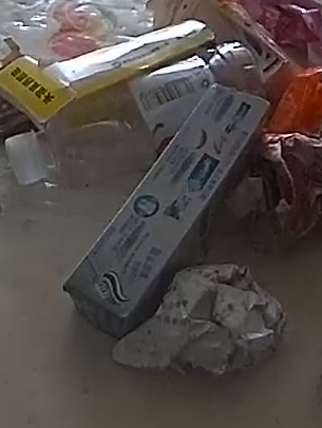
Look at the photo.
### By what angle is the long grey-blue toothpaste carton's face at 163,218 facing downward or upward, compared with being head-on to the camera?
up by 25°

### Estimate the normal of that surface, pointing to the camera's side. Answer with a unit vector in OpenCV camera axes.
(-0.02, -0.42, -0.91)

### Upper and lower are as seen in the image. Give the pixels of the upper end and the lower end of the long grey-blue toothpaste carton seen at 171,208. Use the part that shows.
246,88 and 92,325

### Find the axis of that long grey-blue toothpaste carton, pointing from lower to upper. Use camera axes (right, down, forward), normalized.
(0.50, -0.79, 0.35)

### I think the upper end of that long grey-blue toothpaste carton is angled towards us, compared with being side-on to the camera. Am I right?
no

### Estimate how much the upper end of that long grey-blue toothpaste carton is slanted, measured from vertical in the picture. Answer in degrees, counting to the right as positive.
33

